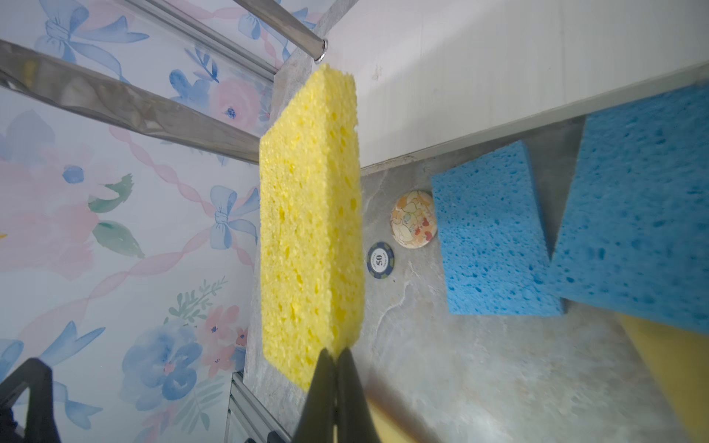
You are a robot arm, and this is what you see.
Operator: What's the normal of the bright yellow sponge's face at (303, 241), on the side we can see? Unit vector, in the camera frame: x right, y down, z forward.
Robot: x=-0.78, y=-0.03, z=-0.63
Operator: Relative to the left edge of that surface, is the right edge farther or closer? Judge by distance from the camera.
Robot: closer
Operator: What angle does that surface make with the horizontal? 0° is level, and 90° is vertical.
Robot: 9 deg
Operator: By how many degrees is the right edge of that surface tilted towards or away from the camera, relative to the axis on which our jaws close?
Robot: 56 deg towards
